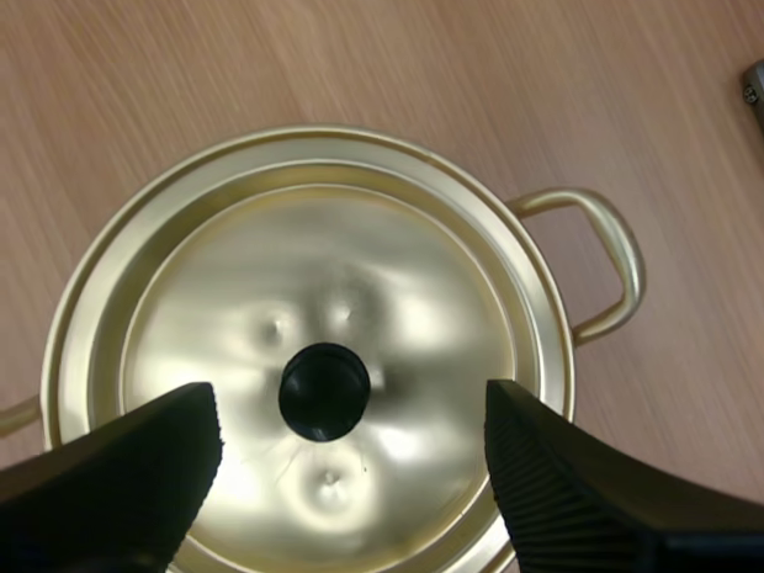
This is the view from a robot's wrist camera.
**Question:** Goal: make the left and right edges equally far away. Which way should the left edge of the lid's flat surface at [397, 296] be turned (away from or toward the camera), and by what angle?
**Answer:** turn it 3 degrees away from the camera

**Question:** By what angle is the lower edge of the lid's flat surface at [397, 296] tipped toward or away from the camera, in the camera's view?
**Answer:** 4 degrees toward the camera

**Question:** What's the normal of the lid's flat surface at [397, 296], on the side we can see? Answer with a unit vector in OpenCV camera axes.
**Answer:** x=0.03, y=-0.08, z=-1.00

